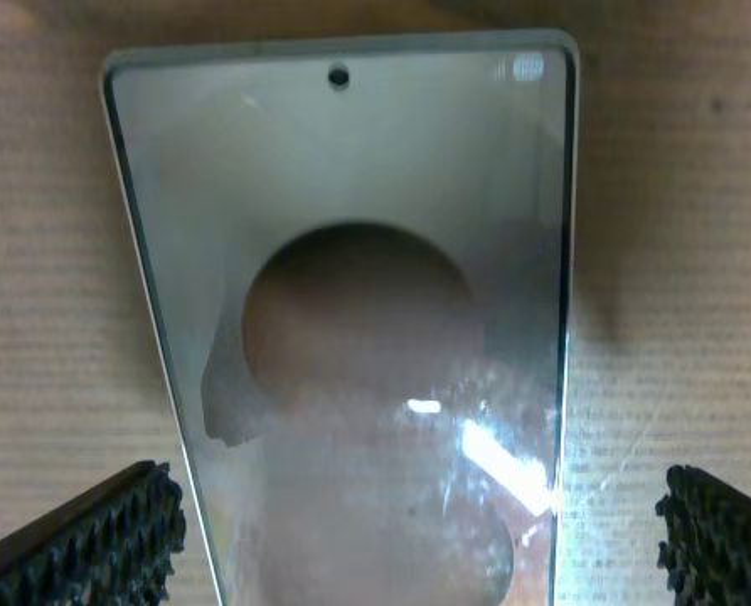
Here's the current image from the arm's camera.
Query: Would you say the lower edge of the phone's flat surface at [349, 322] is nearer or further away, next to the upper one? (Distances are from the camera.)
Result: Further away.
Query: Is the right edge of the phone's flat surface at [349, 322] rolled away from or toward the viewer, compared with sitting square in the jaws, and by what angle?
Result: 4° away.
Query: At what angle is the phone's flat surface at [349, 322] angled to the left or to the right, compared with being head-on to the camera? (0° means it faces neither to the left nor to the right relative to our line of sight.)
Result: 5° left.
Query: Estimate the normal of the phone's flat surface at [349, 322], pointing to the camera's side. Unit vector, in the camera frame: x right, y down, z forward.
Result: x=-0.04, y=0.37, z=-0.93
